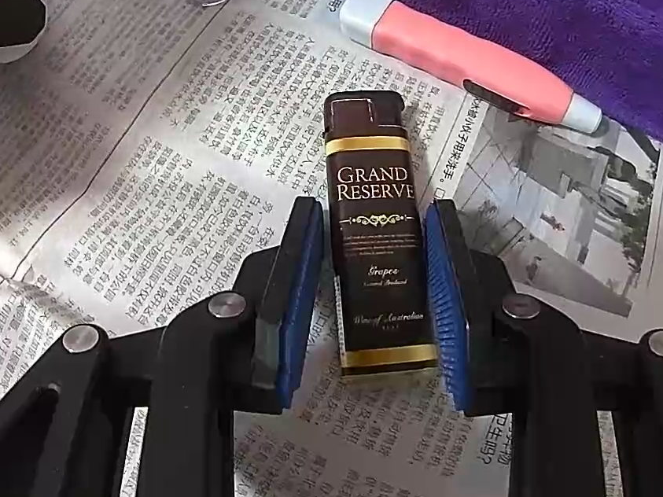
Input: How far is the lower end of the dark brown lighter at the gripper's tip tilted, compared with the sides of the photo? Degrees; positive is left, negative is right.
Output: -7
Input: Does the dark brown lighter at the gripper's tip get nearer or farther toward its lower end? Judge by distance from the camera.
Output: Nearer
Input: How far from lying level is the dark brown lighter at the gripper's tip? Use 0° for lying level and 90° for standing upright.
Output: 6 degrees
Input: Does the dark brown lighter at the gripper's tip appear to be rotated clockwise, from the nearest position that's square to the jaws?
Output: No
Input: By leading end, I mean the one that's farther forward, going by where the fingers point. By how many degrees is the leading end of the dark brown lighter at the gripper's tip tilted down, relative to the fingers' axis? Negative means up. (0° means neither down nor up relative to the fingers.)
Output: -46
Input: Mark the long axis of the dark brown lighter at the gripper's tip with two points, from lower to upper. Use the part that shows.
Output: (393, 374) and (361, 89)
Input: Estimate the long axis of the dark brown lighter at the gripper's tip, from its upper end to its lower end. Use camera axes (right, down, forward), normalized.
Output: (0.08, 0.98, -0.20)
